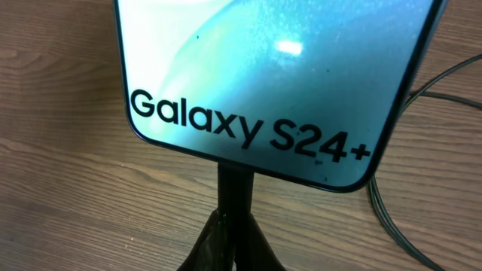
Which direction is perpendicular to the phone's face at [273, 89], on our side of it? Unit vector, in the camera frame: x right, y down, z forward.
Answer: [-0.23, 0.39, -0.89]
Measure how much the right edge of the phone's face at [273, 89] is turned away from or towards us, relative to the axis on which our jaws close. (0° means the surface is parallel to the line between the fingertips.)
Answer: towards by 14°
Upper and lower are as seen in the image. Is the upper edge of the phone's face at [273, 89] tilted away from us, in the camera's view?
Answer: nope
